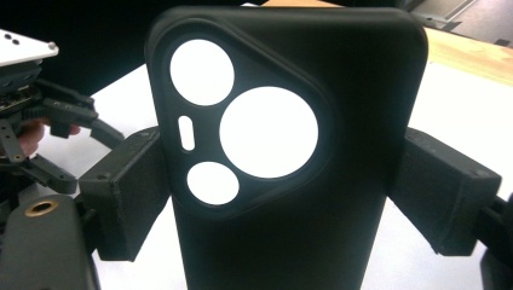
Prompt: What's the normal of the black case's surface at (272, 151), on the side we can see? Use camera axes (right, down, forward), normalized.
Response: x=-0.05, y=0.36, z=-0.93

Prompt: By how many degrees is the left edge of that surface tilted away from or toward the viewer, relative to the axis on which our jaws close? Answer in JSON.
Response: {"direction": "away", "degrees": 3}

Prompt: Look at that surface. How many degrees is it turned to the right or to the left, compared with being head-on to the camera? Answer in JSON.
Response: {"direction": "none", "degrees": 0}

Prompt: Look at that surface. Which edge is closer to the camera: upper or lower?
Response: Upper

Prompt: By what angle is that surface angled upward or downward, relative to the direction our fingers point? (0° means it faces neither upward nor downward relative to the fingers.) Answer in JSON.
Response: {"direction": "down", "degrees": 3}

